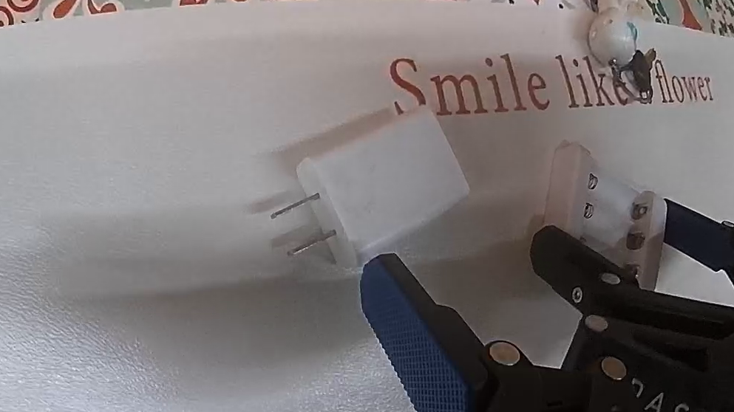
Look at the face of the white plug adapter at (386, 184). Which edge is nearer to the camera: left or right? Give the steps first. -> Normal (right, down, forward): x=0.34, y=-0.11, z=-0.93
Result: the left edge
